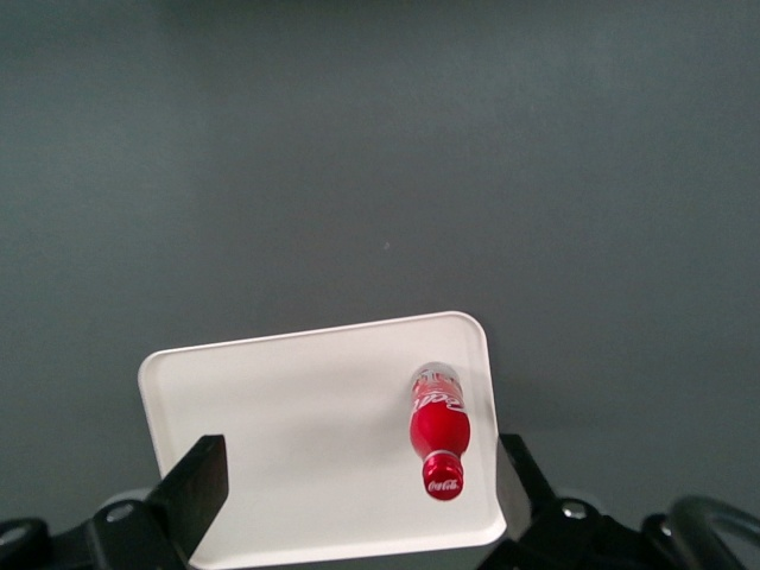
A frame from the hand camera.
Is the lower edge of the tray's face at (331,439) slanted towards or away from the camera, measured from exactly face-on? away
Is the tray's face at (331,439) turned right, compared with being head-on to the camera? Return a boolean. false
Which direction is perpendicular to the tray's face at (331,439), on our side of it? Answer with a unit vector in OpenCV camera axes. x=-0.07, y=0.12, z=-0.99
